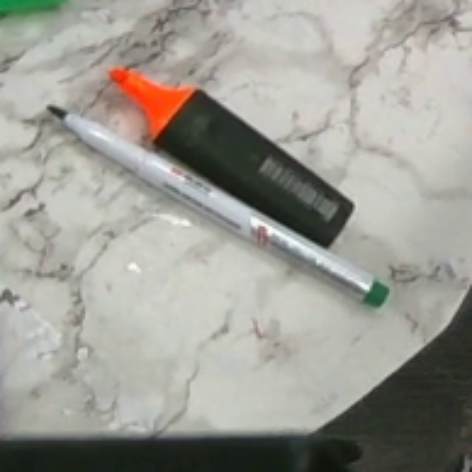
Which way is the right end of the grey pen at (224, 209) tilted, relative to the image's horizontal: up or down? Down
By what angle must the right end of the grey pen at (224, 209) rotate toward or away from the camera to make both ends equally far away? Turn it 1° toward the camera
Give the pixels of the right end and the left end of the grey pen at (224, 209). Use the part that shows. (386, 299) and (46, 109)
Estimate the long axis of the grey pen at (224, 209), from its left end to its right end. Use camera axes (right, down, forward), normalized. x=0.86, y=0.51, z=0.04
